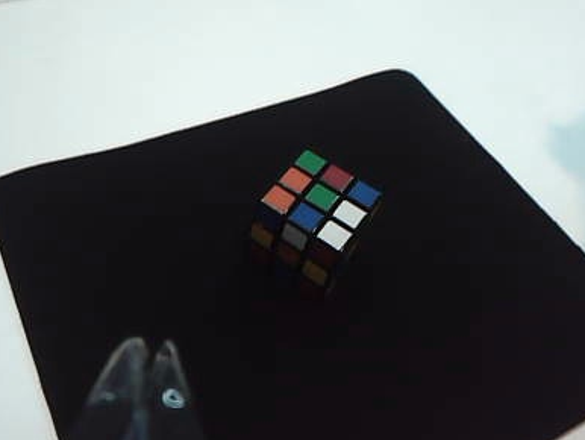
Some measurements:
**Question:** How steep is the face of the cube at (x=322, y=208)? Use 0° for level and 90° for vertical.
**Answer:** 1°

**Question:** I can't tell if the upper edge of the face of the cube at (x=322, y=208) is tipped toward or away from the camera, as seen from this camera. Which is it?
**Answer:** away from the camera

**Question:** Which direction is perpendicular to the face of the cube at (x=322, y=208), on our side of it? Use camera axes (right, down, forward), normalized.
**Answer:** x=0.20, y=-0.57, z=-0.80

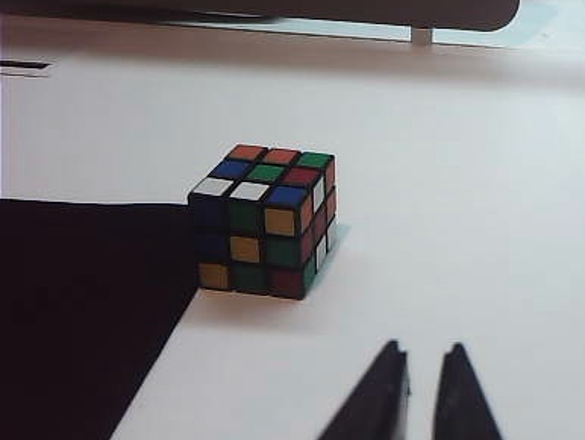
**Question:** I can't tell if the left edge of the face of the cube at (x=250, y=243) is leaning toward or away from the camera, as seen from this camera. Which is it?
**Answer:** away from the camera

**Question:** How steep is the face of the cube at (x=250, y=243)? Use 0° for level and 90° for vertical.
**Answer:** 90°

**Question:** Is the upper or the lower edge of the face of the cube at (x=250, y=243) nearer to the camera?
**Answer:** the upper edge

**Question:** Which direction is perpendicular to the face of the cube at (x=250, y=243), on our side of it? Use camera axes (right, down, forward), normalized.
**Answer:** x=-0.36, y=0.53, z=-0.77

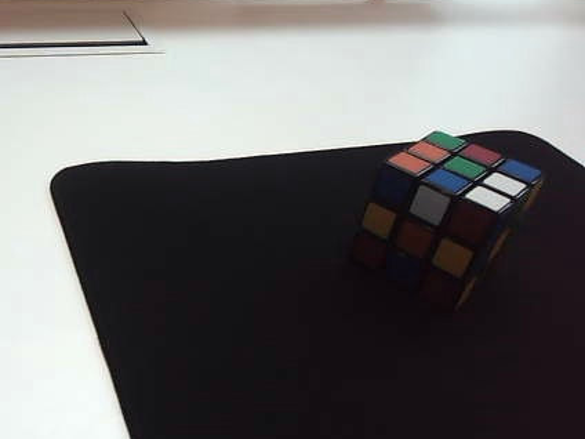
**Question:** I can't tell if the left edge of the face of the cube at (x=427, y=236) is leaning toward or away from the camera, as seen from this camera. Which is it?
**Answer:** away from the camera

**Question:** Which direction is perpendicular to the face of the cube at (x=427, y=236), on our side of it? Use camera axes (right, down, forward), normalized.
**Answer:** x=-0.57, y=0.35, z=-0.74

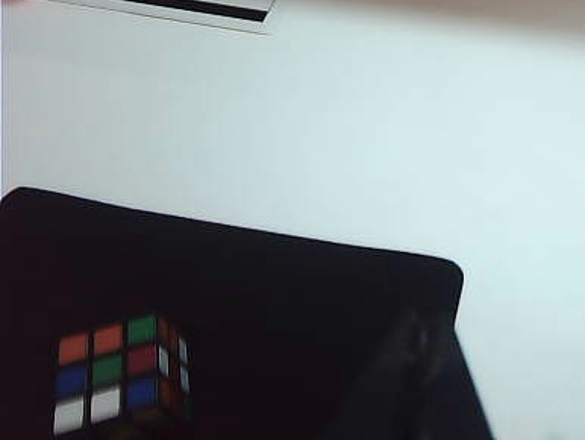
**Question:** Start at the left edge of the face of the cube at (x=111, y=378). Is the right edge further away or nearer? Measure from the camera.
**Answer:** nearer

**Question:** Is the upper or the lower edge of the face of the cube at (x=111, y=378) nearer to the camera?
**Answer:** the lower edge

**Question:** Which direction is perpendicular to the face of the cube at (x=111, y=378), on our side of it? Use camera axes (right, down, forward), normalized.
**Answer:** x=-0.21, y=-0.46, z=-0.86

